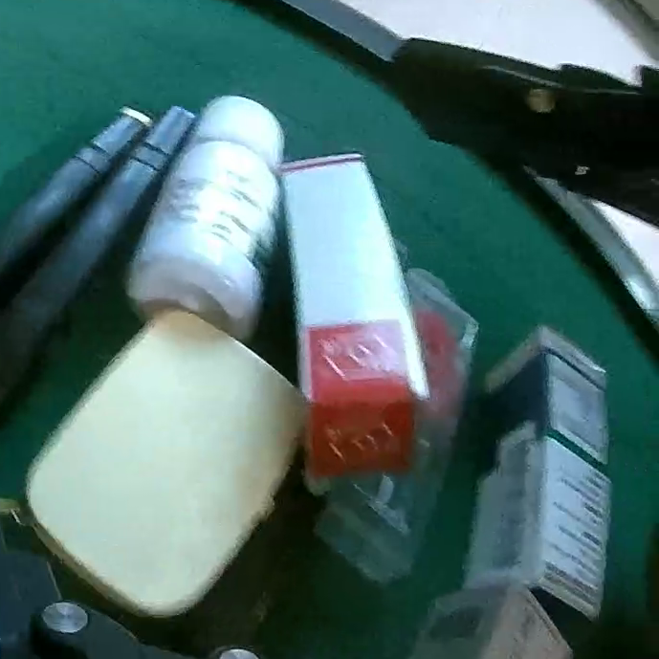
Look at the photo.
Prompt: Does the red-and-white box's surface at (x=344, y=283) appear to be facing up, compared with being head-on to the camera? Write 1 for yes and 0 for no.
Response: 1

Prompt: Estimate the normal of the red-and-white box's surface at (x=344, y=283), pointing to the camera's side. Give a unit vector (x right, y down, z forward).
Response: (0.06, -0.71, -0.70)

